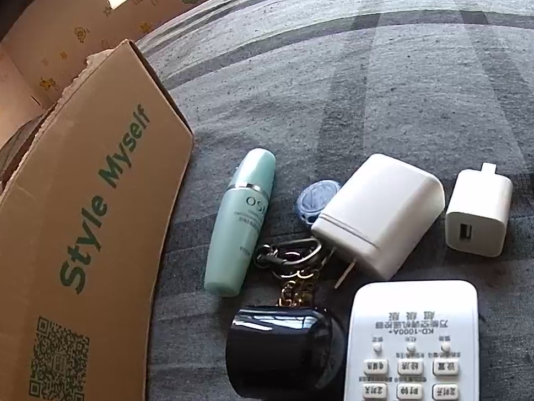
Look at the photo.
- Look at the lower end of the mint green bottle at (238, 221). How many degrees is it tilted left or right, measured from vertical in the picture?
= 17 deg left
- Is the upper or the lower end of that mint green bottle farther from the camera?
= Upper
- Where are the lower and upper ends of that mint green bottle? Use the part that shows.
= (219, 296) and (264, 148)
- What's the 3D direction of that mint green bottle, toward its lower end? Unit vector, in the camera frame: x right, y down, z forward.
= [-0.22, 0.82, -0.53]
